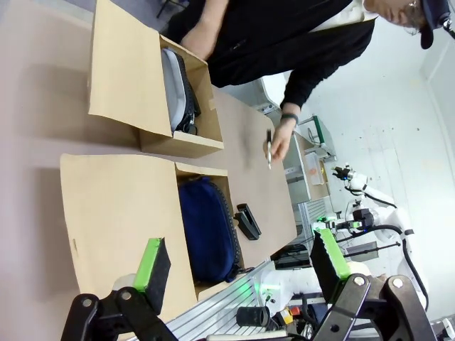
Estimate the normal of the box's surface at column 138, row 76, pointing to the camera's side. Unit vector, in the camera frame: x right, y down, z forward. x=0.91, y=-0.21, z=-0.35
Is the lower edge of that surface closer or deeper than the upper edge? closer
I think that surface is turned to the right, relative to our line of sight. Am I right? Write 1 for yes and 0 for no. 1
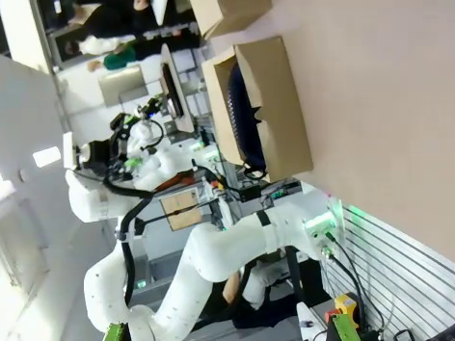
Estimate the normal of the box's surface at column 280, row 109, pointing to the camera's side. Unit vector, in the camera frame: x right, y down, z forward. x=0.26, y=0.18, z=-0.95
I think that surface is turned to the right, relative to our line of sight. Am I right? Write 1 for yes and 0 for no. 1
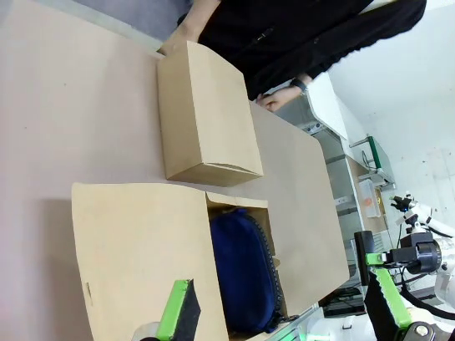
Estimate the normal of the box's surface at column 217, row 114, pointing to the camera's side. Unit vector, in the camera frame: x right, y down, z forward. x=0.76, y=-0.29, z=-0.57
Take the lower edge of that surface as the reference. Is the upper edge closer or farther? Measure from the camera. farther
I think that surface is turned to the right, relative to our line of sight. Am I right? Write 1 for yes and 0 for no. 1
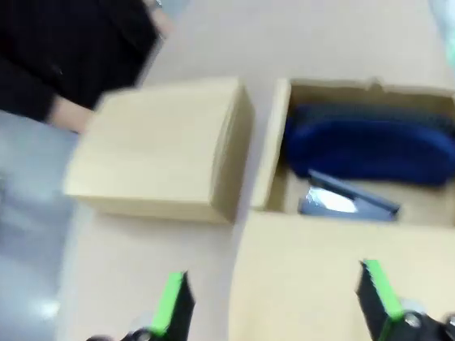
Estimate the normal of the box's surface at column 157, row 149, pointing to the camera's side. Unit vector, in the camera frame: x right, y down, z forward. x=-0.30, y=-0.45, z=-0.84
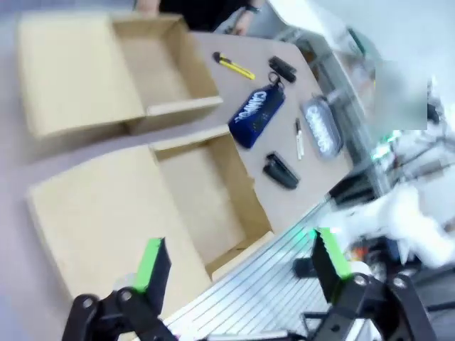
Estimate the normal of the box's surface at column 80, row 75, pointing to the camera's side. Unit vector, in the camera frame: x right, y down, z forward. x=0.71, y=-0.32, z=-0.62
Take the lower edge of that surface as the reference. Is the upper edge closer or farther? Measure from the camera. farther
